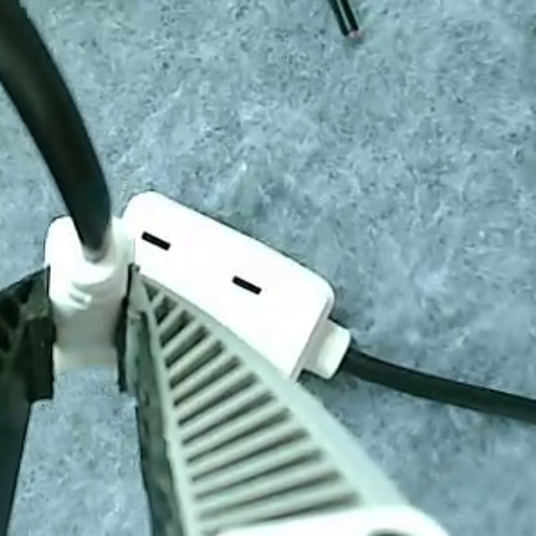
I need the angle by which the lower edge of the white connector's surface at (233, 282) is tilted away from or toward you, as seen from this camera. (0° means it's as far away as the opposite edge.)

away by 2°

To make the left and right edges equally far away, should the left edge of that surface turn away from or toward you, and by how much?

turn it toward me by 2°

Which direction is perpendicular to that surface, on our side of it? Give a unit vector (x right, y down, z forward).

(0.00, 0.02, -1.00)

